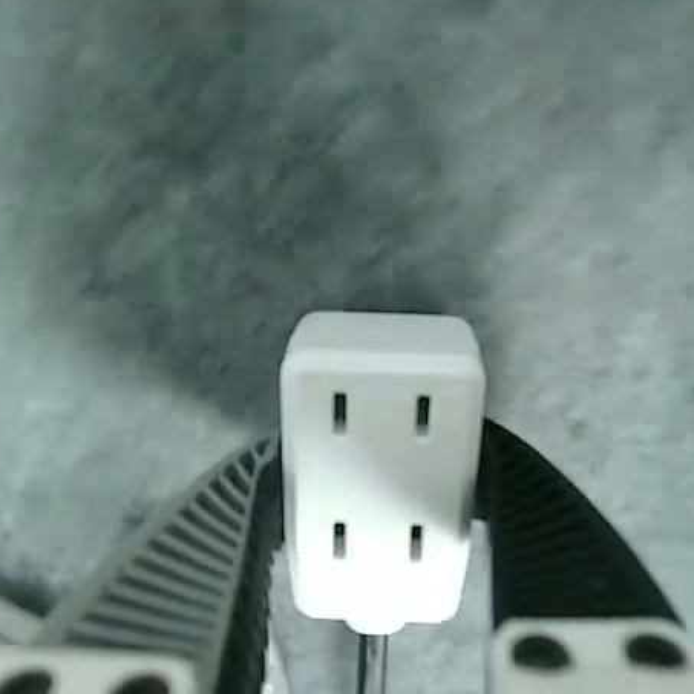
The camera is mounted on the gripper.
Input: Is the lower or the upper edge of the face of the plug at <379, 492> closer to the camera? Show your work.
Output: Normal (right, down, forward): (-0.06, 0.40, -0.92)
Result: The upper edge.
